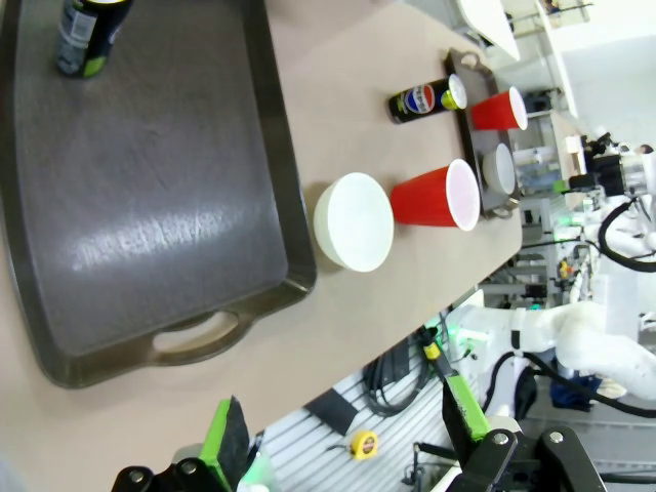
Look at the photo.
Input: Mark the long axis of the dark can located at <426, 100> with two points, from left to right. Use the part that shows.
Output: <388, 112> and <465, 89>
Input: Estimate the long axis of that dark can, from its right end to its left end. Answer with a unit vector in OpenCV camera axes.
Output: x=-0.71, y=0.05, z=0.70
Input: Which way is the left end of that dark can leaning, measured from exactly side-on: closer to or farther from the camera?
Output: farther
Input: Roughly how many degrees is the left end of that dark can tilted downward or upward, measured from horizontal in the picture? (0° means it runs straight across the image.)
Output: 17° down
